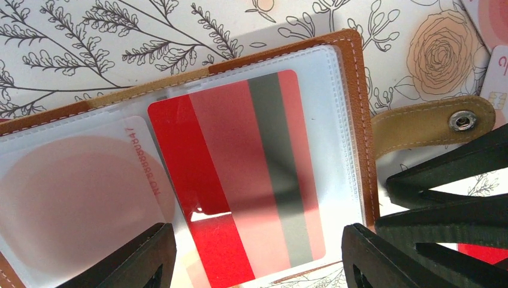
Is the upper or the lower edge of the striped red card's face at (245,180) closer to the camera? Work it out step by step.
Normal (right, down, forward): [0.18, 0.30, -0.94]
Result: The upper edge
